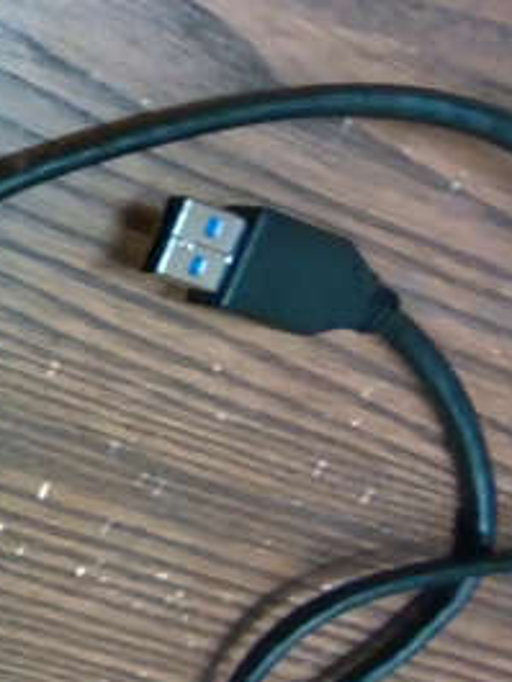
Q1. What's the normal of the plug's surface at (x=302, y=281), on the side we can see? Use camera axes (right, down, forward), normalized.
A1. (0.68, 0.27, -0.68)

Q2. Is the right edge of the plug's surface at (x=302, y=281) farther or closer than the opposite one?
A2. farther

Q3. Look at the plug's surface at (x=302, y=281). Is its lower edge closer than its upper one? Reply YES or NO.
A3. NO

